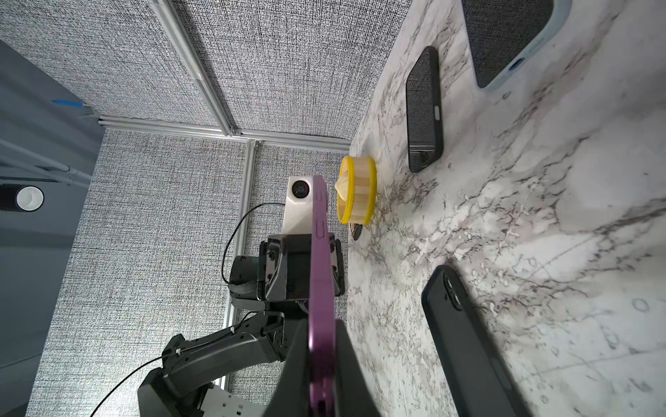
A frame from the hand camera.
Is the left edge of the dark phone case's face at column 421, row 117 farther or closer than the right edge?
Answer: farther
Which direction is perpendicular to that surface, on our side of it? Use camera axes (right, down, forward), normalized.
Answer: x=-0.99, y=-0.04, z=-0.13
